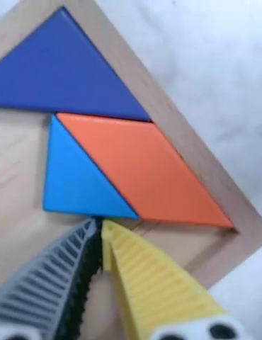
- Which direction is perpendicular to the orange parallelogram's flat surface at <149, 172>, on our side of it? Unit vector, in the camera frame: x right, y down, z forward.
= (0.10, 0.08, -0.99)
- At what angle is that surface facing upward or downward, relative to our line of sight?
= down by 5°
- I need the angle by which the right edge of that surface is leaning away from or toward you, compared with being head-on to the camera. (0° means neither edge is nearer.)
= away by 9°
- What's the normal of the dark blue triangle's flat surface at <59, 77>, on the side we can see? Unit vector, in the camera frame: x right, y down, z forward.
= (0.07, 0.10, -0.99)
